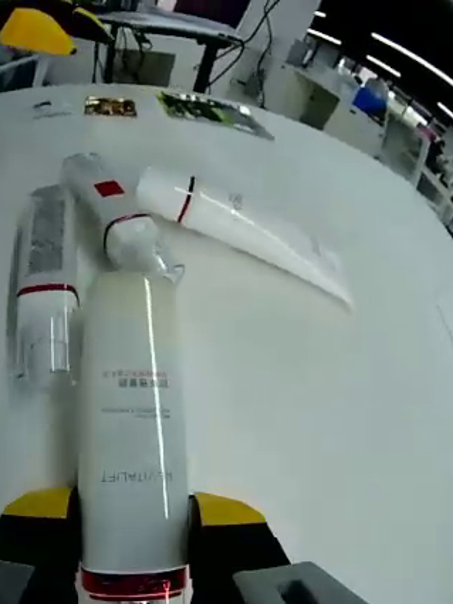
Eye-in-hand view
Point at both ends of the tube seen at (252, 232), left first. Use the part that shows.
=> (137, 187) and (360, 292)
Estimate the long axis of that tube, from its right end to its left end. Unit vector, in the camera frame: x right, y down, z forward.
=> x=-0.86, y=-0.30, z=-0.41
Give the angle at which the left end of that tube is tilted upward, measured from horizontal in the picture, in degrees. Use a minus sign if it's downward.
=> 25
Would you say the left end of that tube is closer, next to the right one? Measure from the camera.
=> yes
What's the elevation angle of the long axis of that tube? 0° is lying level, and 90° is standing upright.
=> 7 degrees
